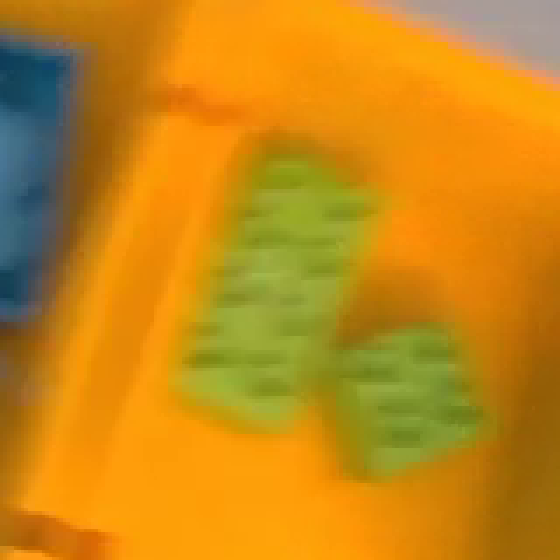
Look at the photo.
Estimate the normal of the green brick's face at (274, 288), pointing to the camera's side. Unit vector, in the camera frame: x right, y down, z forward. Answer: [0.28, -0.19, -0.94]
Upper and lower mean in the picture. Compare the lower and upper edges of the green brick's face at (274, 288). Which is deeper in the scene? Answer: upper
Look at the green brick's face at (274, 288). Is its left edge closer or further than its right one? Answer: closer
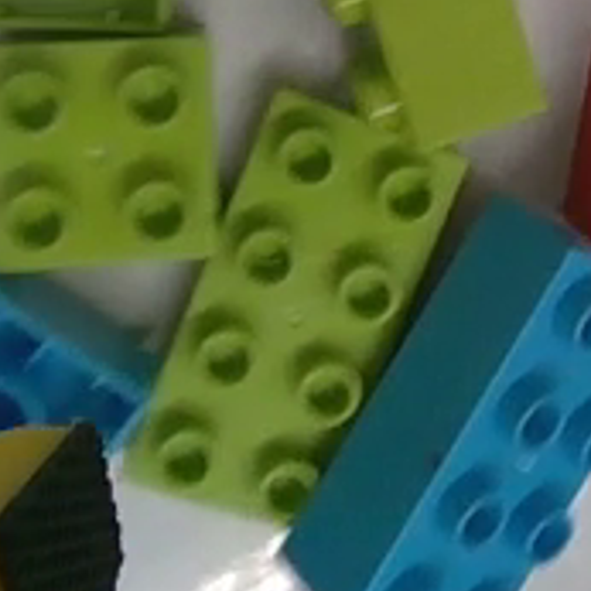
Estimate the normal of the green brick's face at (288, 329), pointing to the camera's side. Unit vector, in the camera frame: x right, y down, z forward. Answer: [0.08, 0.26, -0.96]
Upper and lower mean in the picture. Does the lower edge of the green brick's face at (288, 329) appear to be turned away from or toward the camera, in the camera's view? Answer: away
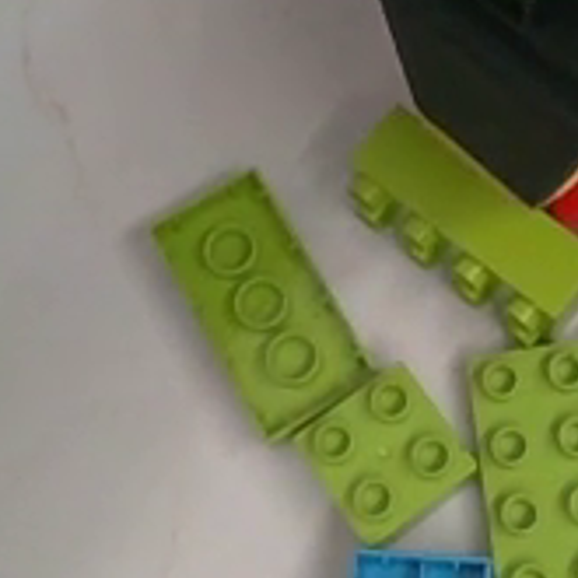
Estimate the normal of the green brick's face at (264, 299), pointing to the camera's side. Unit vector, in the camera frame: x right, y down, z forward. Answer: [-0.11, -0.26, -0.96]
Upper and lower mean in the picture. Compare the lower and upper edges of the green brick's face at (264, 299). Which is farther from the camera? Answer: upper
